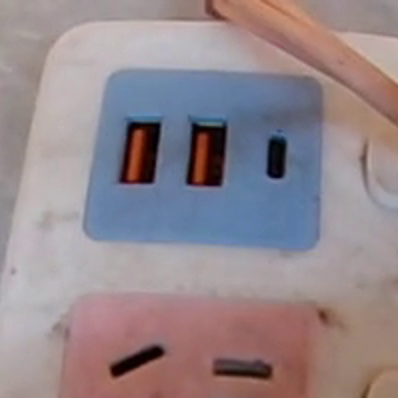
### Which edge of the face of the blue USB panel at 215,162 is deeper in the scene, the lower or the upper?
The upper edge.

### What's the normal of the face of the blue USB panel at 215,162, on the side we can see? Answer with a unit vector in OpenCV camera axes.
(0.01, -0.47, -0.88)

